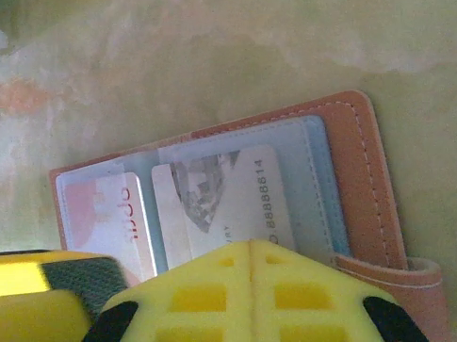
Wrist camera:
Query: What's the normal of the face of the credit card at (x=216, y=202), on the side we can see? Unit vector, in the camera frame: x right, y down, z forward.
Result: x=-0.65, y=0.13, z=-0.75
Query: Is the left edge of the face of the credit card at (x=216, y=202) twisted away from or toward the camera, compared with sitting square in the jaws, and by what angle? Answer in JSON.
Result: {"direction": "away", "degrees": 37}
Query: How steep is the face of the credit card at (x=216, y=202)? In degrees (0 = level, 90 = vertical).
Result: 2 degrees.
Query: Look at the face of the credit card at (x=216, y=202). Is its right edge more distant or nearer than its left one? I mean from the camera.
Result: Nearer.
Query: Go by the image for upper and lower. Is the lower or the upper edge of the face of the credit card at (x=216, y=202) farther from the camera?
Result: Lower.
